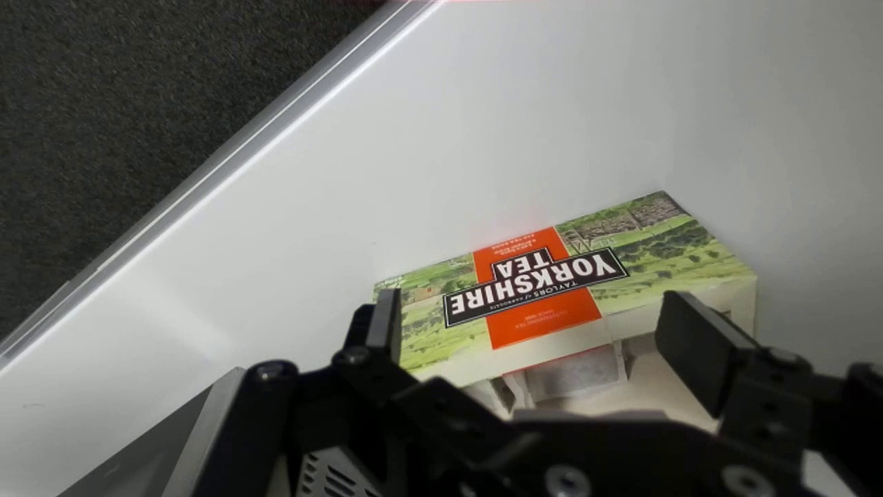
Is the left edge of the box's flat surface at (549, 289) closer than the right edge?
no
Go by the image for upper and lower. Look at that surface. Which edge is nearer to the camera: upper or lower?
lower
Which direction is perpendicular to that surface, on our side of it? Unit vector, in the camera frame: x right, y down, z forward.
(-0.32, -0.81, -0.49)
